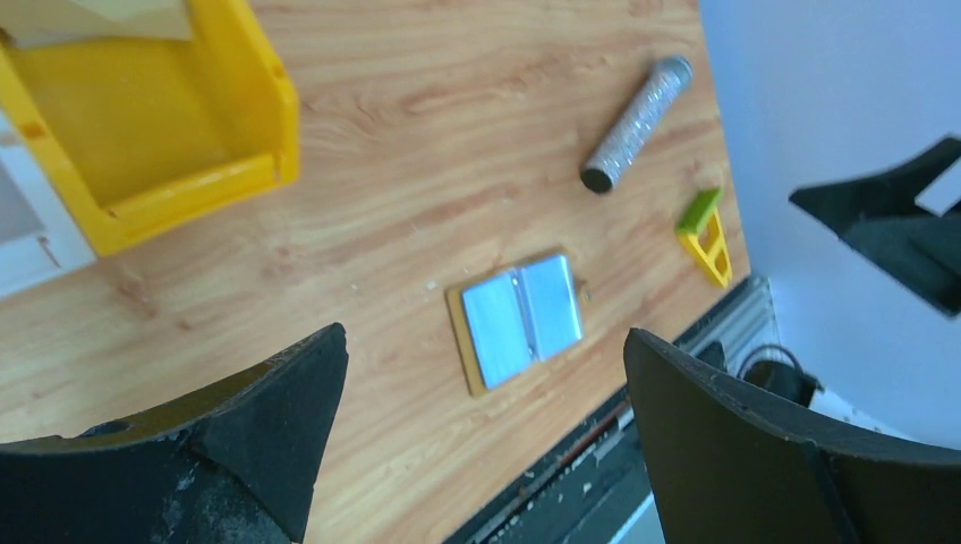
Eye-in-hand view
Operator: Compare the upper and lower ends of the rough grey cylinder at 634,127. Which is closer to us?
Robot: Lower
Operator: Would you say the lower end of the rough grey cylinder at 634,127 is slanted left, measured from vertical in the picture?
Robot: Yes
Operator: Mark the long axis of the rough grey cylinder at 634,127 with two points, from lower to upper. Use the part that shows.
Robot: 590,189 and 684,57
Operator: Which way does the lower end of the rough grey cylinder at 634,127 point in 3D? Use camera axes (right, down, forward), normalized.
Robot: x=-0.56, y=0.72, z=-0.40
